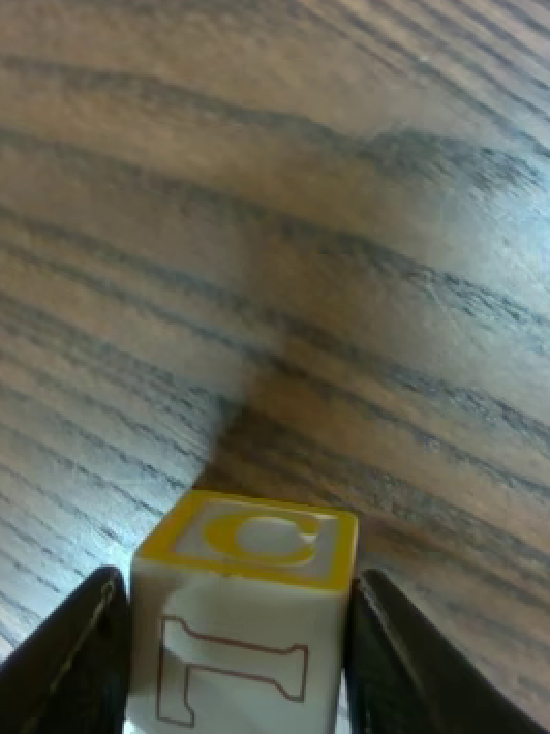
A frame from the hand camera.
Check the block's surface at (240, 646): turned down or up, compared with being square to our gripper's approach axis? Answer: up
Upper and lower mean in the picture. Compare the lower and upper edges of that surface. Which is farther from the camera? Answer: lower
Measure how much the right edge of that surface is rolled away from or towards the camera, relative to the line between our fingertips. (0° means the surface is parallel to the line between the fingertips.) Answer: towards by 7°
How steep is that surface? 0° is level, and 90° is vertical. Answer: 4°
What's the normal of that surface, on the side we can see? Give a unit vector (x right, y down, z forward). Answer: x=-0.07, y=0.15, z=-0.99
